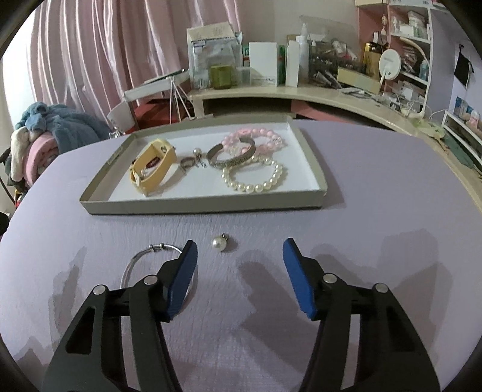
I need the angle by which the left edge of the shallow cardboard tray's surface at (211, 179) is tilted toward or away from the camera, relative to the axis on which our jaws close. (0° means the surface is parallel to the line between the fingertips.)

5 degrees away from the camera

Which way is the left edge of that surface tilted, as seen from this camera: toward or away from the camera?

away from the camera

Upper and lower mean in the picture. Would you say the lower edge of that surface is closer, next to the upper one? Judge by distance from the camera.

yep

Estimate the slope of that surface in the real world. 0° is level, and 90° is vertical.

1 degree

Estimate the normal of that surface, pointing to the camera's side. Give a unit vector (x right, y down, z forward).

x=-0.07, y=-0.68, z=-0.73

